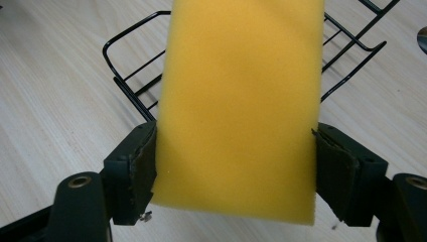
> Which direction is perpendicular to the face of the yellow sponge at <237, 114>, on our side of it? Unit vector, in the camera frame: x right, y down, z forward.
[-0.05, -0.04, -1.00]
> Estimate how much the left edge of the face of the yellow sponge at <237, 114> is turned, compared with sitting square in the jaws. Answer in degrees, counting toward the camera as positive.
-3
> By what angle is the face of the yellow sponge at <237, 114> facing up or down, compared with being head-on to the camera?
4 degrees up
